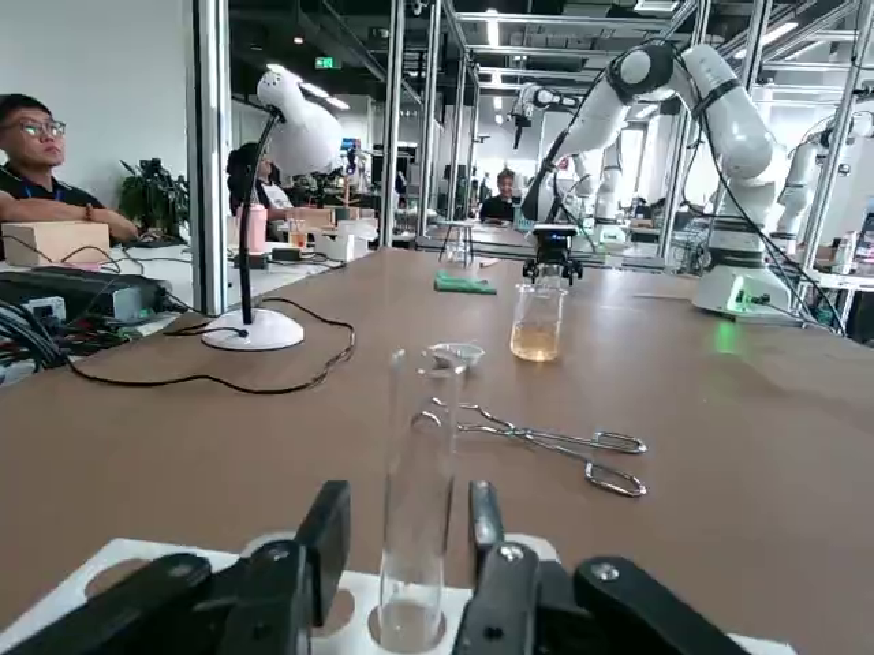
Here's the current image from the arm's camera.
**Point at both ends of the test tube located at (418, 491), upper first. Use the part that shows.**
(429, 351) and (406, 652)

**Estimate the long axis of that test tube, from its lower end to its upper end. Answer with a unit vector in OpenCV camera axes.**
(0.07, -0.99, -0.15)

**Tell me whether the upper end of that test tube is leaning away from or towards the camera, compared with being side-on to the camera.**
towards the camera

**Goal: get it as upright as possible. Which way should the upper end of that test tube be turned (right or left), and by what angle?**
0 deg

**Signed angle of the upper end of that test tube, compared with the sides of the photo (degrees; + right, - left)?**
4

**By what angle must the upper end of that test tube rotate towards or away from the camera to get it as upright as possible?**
turn it towards the camera by 5 deg

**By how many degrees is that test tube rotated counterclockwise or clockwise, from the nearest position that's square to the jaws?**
clockwise by 5 deg

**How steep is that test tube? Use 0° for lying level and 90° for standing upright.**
85 deg

